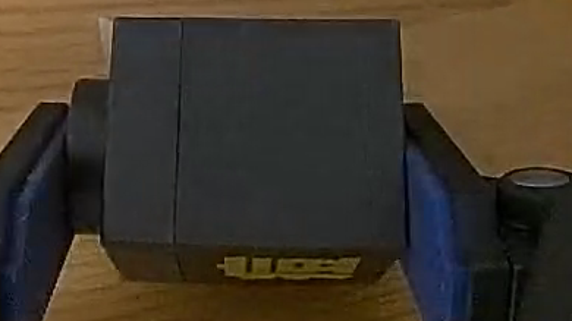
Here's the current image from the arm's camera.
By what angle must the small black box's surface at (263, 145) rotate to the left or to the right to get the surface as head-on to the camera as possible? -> turn it right by 2 degrees
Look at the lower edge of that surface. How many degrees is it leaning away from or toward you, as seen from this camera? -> toward by 15 degrees
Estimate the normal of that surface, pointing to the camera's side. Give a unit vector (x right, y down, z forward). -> x=-0.01, y=-0.25, z=-0.97
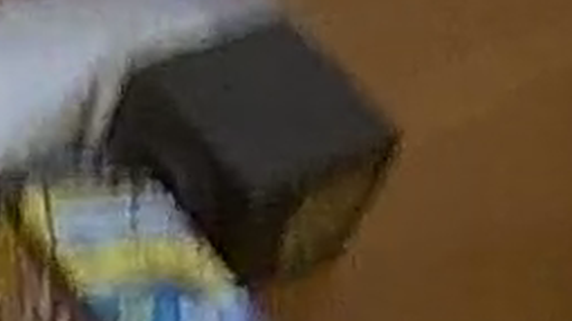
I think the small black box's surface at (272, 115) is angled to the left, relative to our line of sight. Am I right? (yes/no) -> no
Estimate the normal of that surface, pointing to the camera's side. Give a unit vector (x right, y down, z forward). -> x=0.40, y=-0.67, z=-0.62
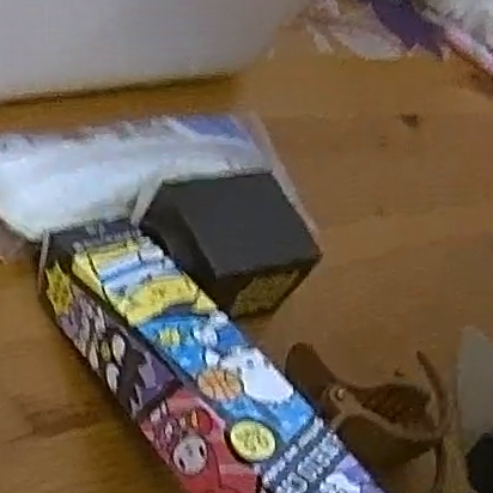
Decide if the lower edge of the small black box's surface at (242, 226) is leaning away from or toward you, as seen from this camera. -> toward
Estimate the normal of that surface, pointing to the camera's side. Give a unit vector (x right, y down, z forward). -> x=0.47, y=-0.59, z=-0.65
